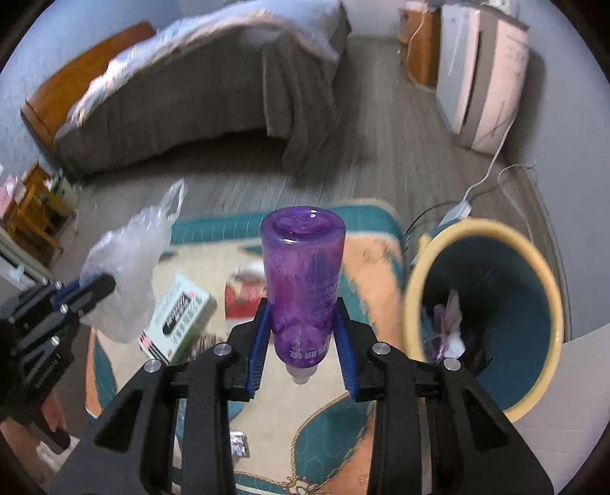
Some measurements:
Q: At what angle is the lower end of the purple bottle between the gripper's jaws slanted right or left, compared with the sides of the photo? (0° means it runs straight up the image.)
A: 1 degree right
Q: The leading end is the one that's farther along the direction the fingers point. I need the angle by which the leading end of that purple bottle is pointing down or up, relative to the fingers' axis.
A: 75 degrees down
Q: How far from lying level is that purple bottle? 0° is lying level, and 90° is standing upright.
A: 58 degrees
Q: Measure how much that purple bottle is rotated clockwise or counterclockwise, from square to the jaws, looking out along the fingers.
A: 1 degree counterclockwise
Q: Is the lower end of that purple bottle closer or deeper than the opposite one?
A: Deeper
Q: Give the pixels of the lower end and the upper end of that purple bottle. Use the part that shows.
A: (303, 383) and (301, 206)
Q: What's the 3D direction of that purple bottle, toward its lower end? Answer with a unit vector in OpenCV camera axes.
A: [0.00, 0.87, 0.49]
